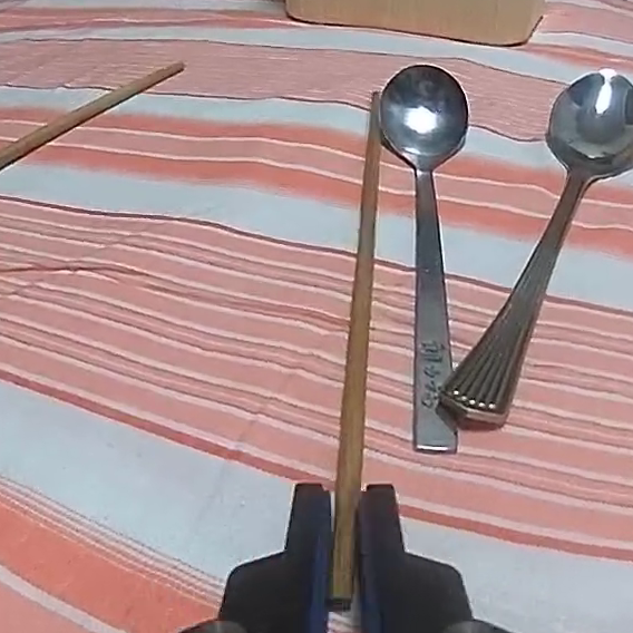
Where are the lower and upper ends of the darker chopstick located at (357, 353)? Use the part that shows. (336, 613) and (376, 94)
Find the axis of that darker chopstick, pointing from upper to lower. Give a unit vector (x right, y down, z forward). x=-0.10, y=0.62, z=-0.78
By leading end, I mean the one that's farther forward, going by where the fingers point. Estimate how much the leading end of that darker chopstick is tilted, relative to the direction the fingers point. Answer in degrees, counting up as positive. 24
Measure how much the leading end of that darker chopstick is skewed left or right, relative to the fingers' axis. Right by 4°.
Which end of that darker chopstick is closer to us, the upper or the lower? Lower.
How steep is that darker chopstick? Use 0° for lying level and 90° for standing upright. 1°.
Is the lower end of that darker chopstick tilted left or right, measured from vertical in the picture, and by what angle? Left by 4°.
